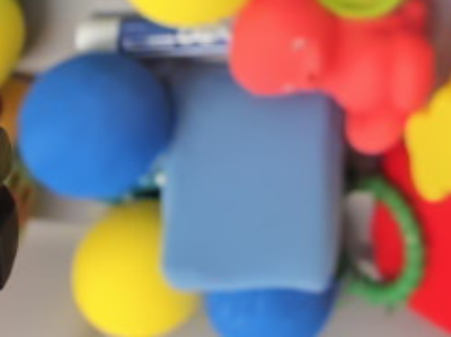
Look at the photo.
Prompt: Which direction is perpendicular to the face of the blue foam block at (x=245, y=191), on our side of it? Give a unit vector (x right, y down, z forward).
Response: [-0.20, -0.22, -0.95]

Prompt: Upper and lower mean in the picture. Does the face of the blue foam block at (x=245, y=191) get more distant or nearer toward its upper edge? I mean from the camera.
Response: more distant

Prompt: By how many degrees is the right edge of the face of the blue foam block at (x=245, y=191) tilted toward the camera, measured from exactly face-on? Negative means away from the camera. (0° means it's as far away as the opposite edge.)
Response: 11

